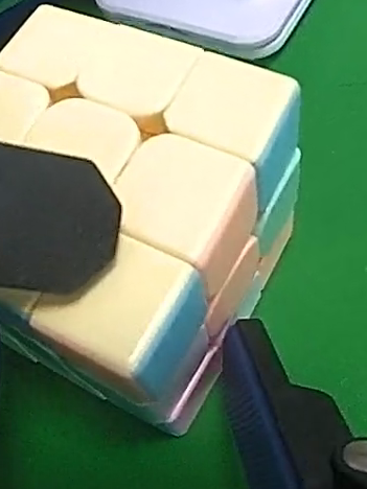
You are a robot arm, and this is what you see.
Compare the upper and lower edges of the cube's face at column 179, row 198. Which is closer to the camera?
Lower
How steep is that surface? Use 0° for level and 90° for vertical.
8 degrees
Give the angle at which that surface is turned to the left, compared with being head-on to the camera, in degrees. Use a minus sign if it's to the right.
8
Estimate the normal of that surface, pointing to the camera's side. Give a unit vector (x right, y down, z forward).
(-0.12, -0.37, -0.92)
